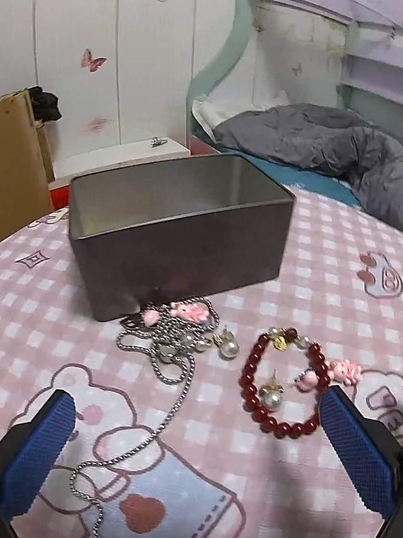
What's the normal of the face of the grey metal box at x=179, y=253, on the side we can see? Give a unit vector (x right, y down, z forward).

[0.34, 0.62, -0.71]

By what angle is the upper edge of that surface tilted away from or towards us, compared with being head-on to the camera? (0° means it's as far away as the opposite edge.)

37 deg towards.

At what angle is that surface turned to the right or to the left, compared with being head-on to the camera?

21 deg right.

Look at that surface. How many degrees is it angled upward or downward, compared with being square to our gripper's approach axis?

32 deg down.

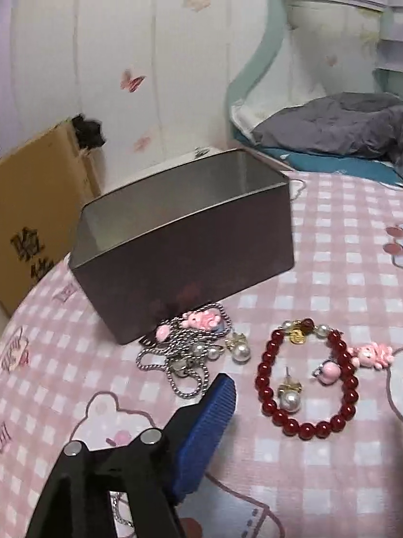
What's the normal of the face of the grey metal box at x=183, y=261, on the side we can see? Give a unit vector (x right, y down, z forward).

[0.28, 0.54, -0.79]

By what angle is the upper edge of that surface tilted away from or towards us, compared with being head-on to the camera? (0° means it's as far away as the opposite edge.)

33 deg towards.

